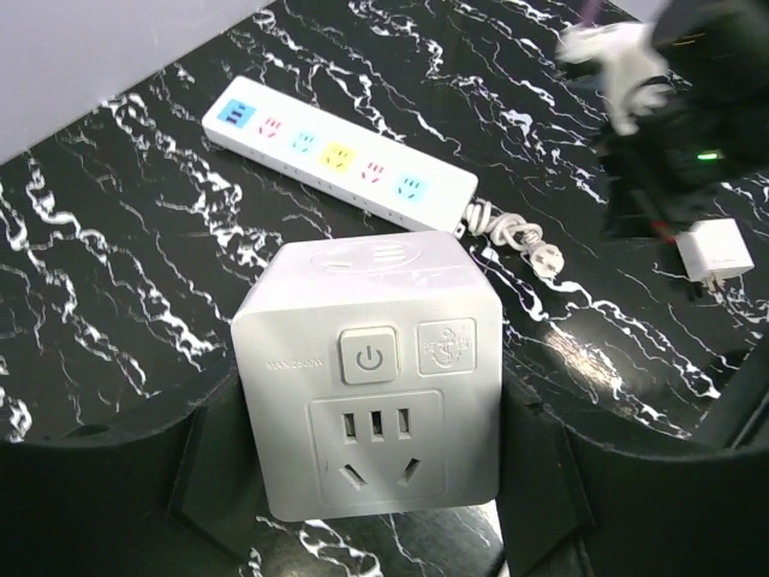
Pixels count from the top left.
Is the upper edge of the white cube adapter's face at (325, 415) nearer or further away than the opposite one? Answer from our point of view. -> Nearer
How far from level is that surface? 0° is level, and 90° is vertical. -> 38 deg
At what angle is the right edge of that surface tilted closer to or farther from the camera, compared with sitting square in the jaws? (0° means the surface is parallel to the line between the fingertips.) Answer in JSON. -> {"direction": "farther", "degrees": 2}
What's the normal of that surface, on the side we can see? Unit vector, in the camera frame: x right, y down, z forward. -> [0.03, 0.27, -0.96]
